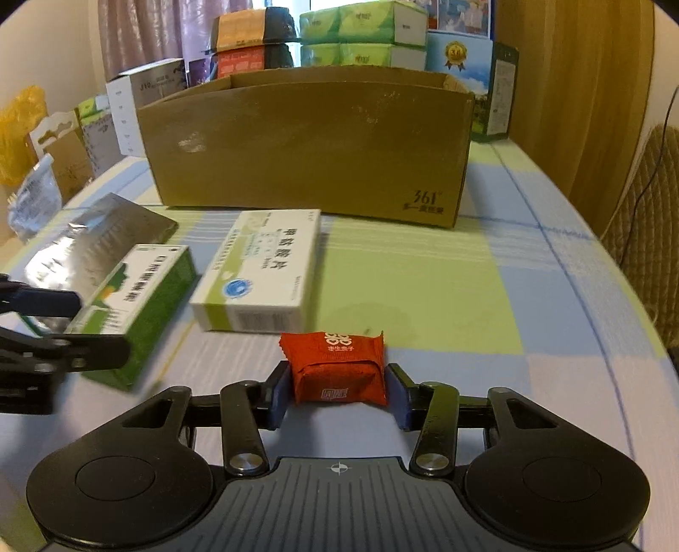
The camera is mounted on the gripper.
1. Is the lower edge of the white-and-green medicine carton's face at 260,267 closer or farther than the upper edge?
Closer
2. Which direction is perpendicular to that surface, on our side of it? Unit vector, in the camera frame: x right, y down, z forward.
x=-0.01, y=-0.77, z=-0.63
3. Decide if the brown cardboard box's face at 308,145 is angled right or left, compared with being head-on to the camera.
Left
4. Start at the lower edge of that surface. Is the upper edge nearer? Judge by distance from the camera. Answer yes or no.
Yes
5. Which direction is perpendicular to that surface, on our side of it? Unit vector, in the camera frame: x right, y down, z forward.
x=-0.21, y=0.67, z=-0.72
